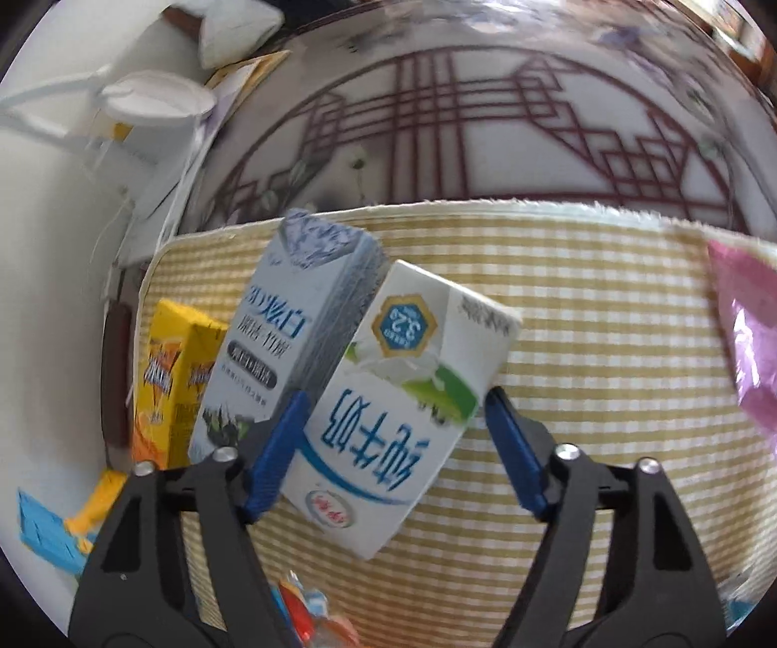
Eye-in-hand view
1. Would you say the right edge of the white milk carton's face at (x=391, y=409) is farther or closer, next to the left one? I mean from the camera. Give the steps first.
Normal (right, down, forward): [-0.36, -0.18, -0.92]
Result: Closer
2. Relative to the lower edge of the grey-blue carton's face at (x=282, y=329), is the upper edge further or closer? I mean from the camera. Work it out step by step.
Normal (right, down, forward): [-0.32, -0.20, -0.93]
Result: Further
